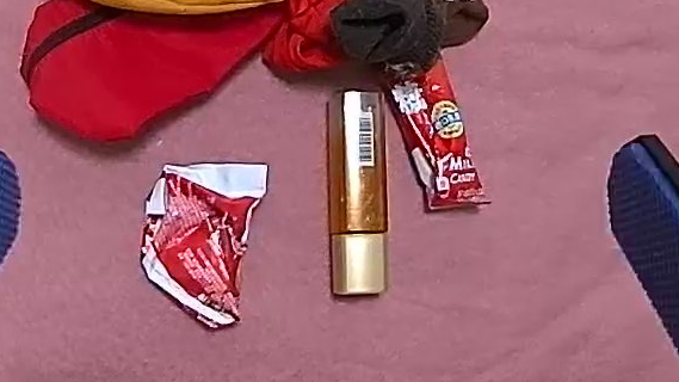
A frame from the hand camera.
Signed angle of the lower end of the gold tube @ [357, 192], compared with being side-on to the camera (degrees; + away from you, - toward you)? -3
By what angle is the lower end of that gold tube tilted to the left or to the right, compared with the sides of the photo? right by 2 degrees
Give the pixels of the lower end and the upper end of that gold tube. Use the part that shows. [360, 295] and [354, 90]
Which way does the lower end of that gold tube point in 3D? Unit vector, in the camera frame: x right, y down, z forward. x=0.03, y=1.00, z=-0.05
